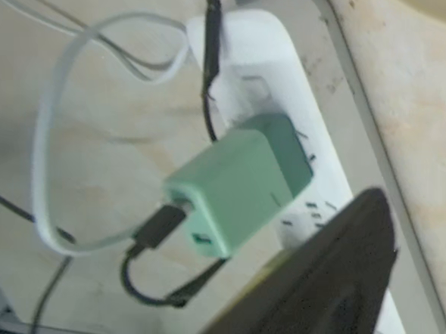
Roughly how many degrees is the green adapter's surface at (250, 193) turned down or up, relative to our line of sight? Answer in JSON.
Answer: {"direction": "down", "degrees": 18}
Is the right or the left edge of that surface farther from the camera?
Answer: Right
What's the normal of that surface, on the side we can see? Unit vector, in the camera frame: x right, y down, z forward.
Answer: (0.43, 0.25, -0.87)
